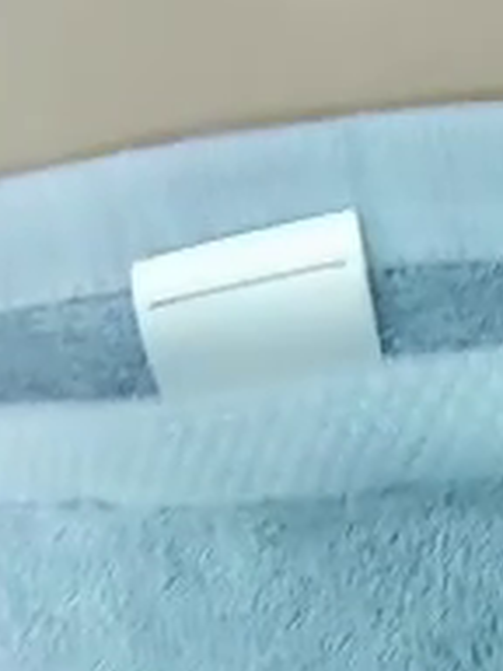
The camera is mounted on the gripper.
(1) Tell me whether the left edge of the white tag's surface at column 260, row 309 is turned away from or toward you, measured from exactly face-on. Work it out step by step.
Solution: Normal (right, down, forward): x=-0.38, y=0.07, z=-0.92
Result: away
